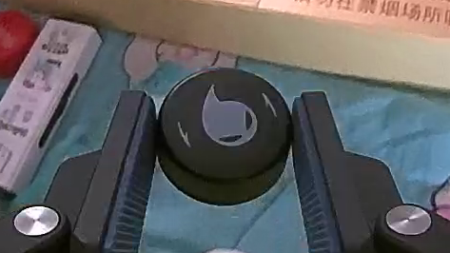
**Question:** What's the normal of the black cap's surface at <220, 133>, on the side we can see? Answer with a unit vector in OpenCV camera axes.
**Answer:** (-0.08, -0.32, -0.94)

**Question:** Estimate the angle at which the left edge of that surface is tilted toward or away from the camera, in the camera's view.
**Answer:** 5° away from the camera.

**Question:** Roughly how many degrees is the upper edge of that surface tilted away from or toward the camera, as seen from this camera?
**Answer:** 18° away from the camera.

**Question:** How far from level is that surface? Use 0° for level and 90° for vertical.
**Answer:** 10°.

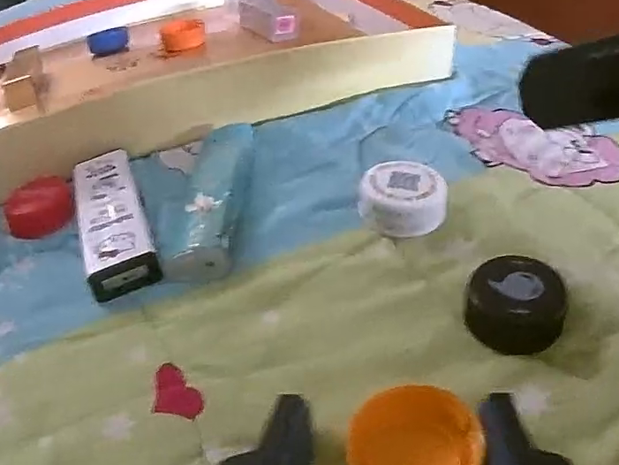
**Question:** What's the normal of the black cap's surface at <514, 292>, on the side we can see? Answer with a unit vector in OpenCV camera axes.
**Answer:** (-0.10, -0.80, -0.59)

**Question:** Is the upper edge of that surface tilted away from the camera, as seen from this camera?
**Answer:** Yes.

